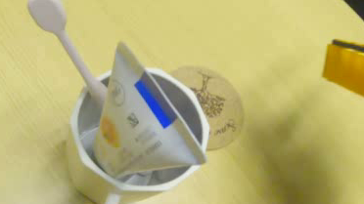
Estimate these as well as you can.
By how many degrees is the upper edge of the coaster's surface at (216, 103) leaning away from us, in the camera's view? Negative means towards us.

29

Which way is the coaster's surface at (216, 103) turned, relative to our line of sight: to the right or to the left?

right

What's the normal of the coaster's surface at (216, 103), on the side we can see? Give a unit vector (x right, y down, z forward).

x=0.37, y=-0.43, z=-0.82

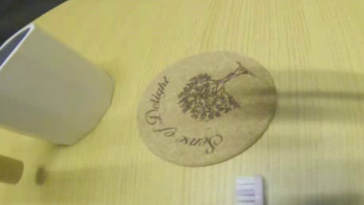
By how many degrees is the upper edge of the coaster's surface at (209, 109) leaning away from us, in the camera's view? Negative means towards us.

31

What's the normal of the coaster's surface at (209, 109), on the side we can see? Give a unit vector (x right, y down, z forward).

x=-0.35, y=-0.51, z=-0.78

